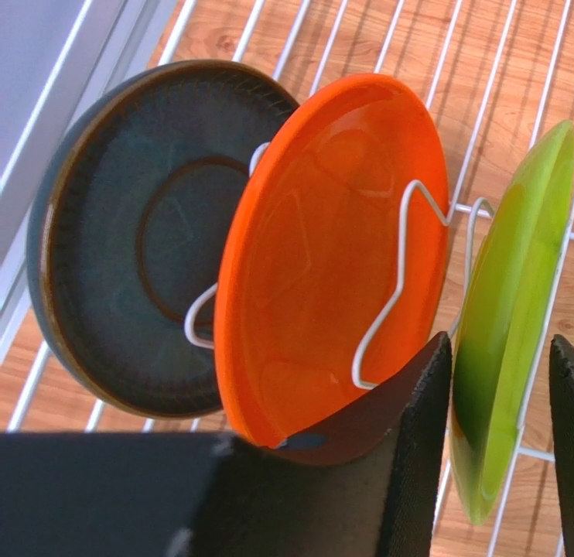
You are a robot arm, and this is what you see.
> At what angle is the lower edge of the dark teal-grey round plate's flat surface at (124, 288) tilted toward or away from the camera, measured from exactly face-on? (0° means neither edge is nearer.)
away by 2 degrees
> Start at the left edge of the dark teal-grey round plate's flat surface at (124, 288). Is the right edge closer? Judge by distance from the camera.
no
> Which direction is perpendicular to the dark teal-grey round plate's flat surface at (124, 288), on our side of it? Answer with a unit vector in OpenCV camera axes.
[0.75, 0.02, -0.66]
